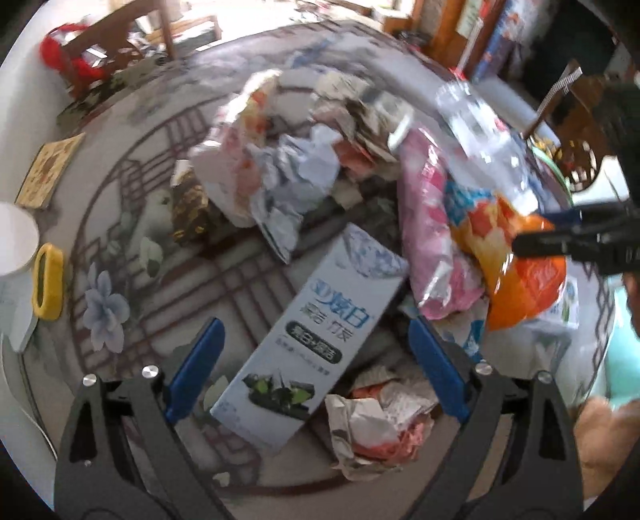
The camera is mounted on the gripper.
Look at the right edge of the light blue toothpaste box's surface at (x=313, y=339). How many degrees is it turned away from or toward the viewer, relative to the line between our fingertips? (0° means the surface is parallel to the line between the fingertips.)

3 degrees away

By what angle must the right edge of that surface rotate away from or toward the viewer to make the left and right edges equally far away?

turn it 3 degrees toward the viewer

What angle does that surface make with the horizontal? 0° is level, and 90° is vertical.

2 degrees

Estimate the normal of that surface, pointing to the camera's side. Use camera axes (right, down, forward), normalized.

(0.07, -0.30, -0.95)

